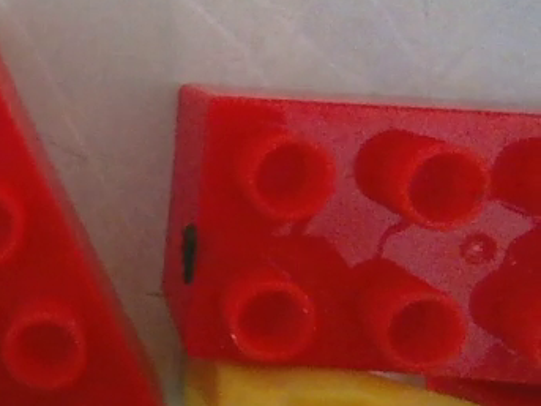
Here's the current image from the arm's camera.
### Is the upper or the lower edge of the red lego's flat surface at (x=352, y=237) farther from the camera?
Lower.

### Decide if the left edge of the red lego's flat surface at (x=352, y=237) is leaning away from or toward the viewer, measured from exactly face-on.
Toward.

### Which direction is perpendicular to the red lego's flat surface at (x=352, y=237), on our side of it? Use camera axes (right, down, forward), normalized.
(0.31, 0.24, -0.92)

